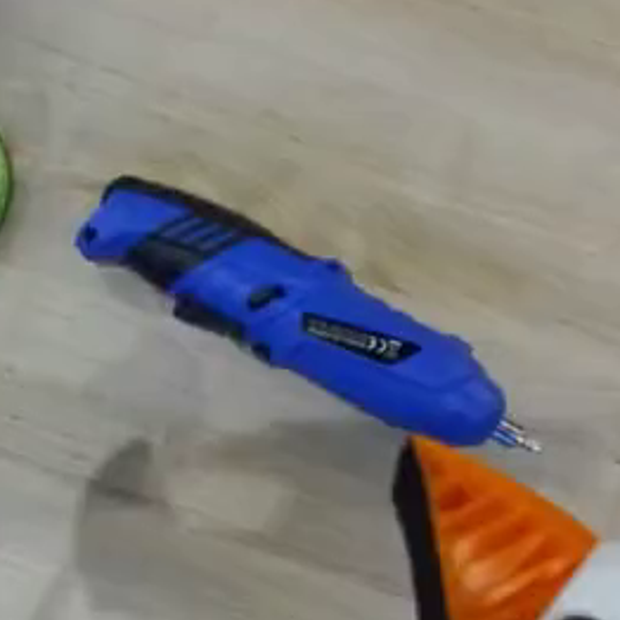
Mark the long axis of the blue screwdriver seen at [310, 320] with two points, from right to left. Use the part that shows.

[539, 448] and [96, 199]

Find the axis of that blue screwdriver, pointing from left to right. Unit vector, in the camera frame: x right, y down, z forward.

x=0.87, y=0.50, z=-0.01

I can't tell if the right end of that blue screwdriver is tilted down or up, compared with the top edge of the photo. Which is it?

Down

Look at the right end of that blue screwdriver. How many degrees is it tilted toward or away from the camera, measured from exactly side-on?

0°

